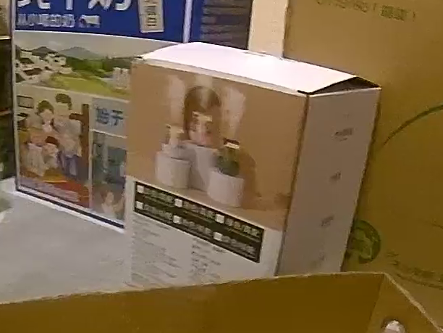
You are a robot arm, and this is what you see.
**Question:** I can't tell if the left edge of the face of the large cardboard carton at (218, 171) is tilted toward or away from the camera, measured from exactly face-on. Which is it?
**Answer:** Away.

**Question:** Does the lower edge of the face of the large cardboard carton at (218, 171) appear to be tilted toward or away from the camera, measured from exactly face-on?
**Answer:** Away.

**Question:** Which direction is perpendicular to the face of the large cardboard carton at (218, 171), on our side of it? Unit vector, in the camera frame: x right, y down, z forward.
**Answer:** x=-0.55, y=0.20, z=-0.81

